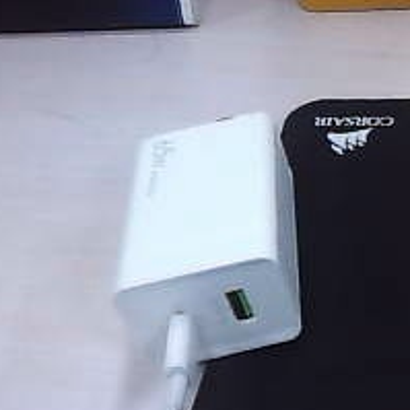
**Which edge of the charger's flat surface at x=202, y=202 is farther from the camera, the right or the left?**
The left edge.

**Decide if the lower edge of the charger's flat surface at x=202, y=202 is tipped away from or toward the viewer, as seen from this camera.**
Toward the viewer.

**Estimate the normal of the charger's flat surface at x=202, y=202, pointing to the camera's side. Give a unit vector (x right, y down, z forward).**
x=-0.27, y=-0.76, z=-0.59

